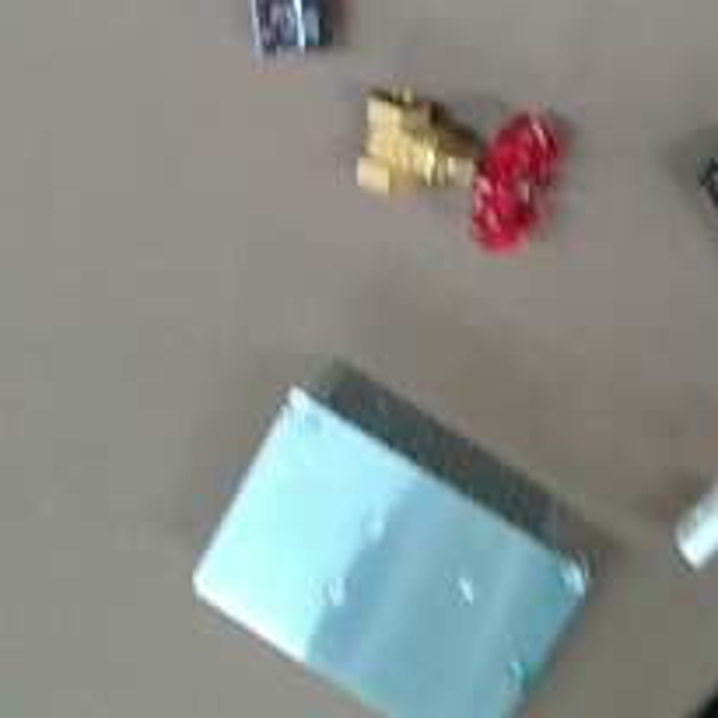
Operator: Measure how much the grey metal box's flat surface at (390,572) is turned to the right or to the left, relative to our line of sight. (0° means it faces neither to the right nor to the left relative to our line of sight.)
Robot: 17° left.
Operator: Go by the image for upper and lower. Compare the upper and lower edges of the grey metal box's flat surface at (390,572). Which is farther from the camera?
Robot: Lower.
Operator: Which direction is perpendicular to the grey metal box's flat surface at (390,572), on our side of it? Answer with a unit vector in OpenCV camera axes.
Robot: [-0.27, 0.40, -0.88]
